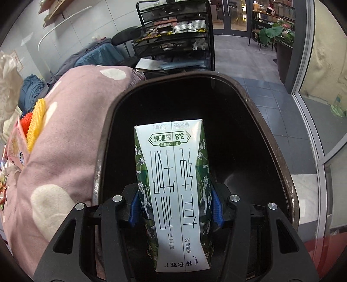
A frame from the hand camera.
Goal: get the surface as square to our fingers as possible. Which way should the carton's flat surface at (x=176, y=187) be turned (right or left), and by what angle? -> Turn it 2° left
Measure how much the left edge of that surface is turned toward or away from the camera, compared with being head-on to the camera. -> 2° toward
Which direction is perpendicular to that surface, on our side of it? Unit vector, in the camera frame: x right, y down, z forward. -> (0.02, -0.16, -0.99)
